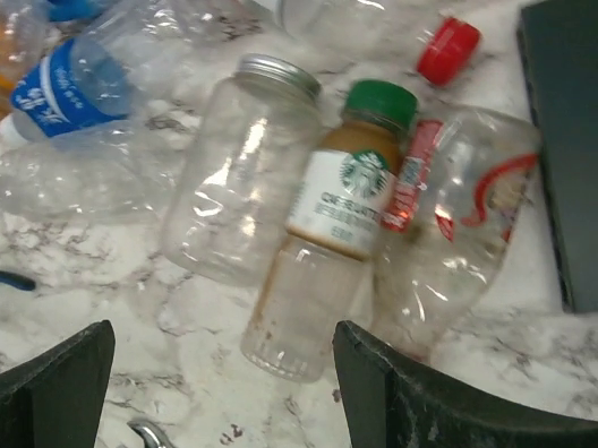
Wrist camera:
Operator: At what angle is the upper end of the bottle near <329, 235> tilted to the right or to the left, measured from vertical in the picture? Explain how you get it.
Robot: Ends: upper <389, 83>; lower <274, 373>
Result: right by 22 degrees
